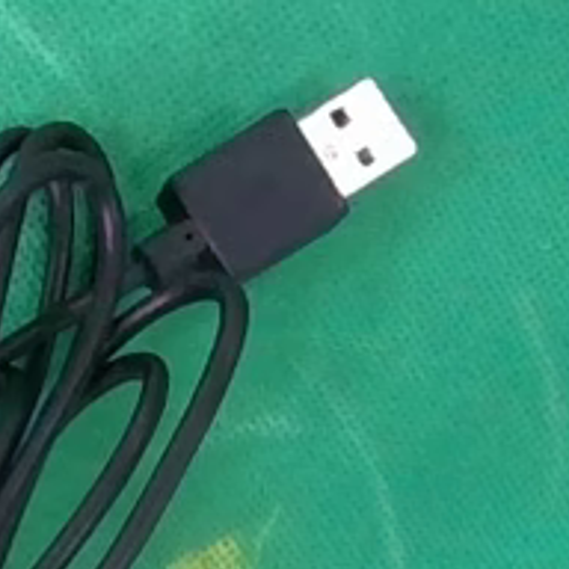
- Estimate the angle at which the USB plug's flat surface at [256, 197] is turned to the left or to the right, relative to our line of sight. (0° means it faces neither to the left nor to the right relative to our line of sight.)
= Right by 23°.
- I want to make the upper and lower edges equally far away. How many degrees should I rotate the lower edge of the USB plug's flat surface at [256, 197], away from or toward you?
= Turn it away from me by 7°.
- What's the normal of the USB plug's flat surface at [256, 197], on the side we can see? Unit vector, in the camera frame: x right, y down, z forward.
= [0.41, -0.06, -0.91]
